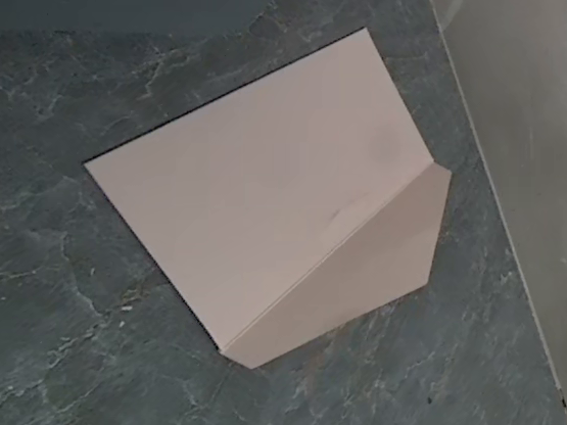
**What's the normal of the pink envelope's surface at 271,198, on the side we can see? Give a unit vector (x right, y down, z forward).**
(0.70, -0.21, -0.68)

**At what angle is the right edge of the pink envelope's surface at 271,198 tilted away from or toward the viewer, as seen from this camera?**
45° away

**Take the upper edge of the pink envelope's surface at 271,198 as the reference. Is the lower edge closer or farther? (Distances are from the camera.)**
Closer

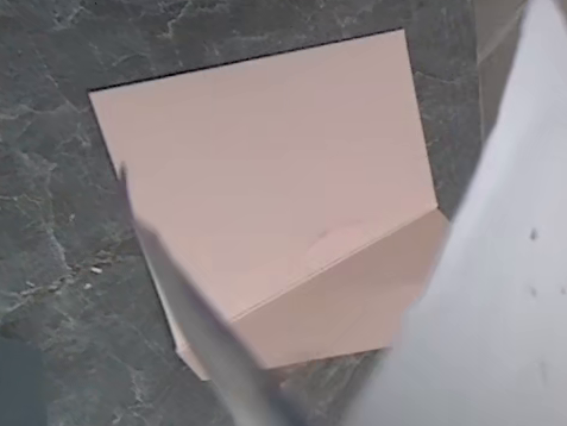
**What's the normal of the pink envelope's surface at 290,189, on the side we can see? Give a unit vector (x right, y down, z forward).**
(0.73, -0.02, -0.69)

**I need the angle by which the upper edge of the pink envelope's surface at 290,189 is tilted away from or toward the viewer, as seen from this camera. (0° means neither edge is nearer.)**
2° away

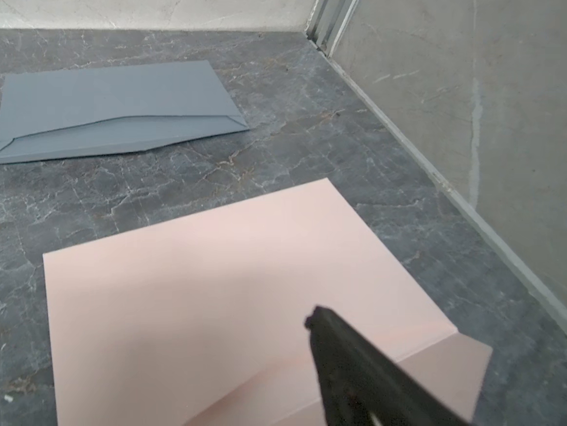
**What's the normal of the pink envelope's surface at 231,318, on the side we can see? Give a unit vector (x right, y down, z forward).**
(0.33, -0.59, -0.74)

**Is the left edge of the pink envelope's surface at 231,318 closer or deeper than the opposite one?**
Closer

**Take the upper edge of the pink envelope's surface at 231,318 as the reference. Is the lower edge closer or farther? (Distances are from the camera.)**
Closer

